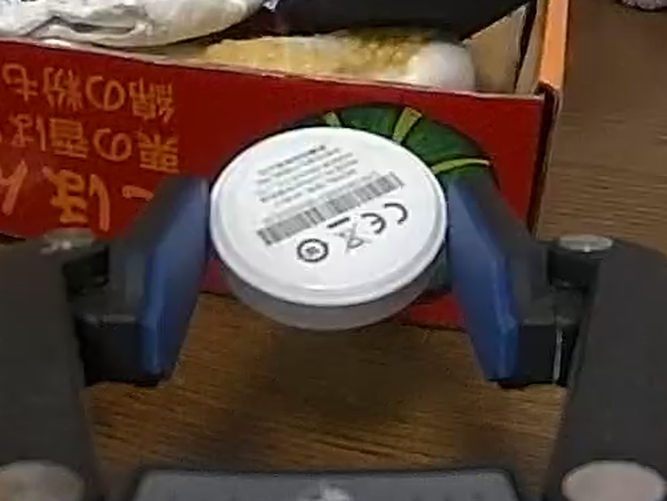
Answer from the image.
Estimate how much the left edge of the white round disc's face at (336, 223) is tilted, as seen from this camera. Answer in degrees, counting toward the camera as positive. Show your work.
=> Normal (right, down, forward): [0.02, -0.71, -0.70]
Result: 2
